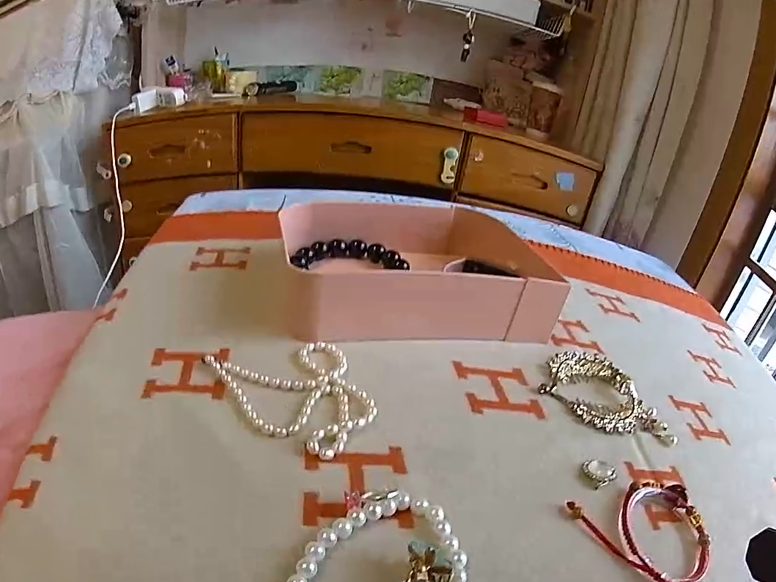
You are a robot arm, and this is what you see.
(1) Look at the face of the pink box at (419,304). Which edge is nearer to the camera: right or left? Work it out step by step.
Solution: Normal (right, down, forward): [0.24, 0.48, -0.84]
Result: Left
